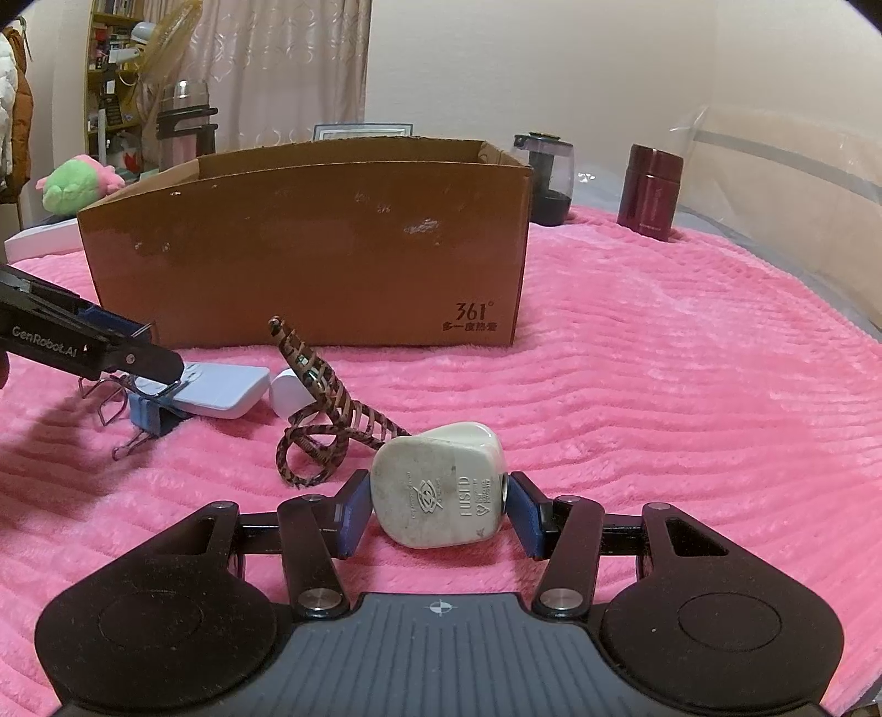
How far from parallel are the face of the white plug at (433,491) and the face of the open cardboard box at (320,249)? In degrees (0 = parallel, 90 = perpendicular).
39°

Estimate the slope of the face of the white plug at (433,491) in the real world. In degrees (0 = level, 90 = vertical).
59°

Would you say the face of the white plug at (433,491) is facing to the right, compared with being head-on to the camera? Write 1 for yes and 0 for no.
0

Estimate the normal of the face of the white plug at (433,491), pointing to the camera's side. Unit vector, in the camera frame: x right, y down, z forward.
(-0.25, 0.00, -0.97)

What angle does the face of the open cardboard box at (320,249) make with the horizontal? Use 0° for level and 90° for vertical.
88°

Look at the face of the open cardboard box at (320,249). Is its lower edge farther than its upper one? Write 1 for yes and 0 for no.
1

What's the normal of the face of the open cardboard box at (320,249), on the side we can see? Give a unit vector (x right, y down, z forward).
(0.04, 0.57, -0.82)

